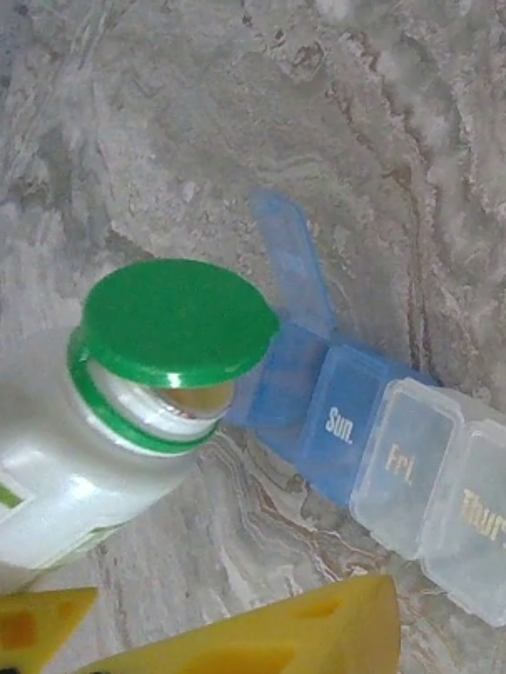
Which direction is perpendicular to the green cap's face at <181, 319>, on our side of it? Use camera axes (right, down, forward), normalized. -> x=0.07, y=-0.67, z=-0.74
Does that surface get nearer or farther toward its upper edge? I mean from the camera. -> farther
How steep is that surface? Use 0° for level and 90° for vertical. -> 66°
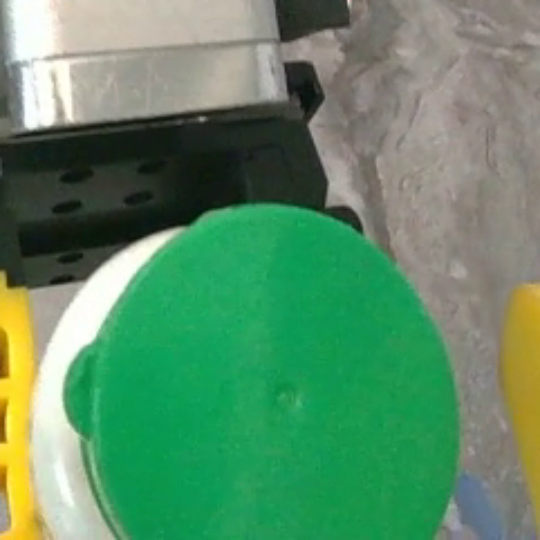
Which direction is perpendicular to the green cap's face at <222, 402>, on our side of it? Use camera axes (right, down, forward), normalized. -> x=0.28, y=-0.13, z=-0.95
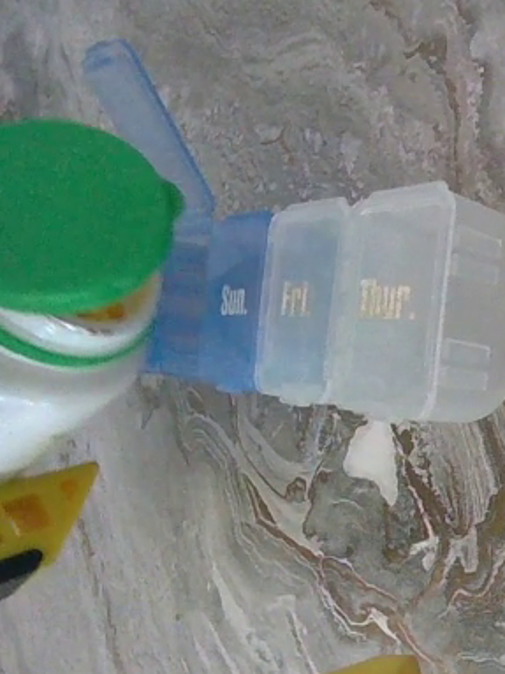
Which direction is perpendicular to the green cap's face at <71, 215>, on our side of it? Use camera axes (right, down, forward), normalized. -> x=-0.15, y=-0.39, z=-0.91
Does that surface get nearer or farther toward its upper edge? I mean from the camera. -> farther
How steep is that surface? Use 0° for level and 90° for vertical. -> 55°
